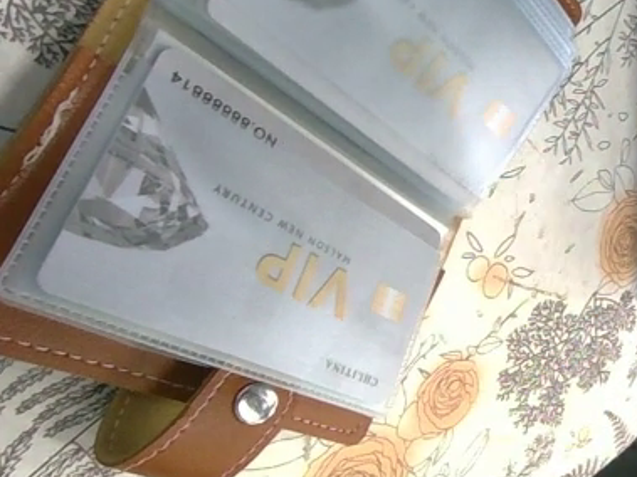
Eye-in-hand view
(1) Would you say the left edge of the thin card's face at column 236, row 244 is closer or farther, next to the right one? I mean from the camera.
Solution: closer
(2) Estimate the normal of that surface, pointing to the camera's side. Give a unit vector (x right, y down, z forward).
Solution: (0.61, 0.03, -0.79)
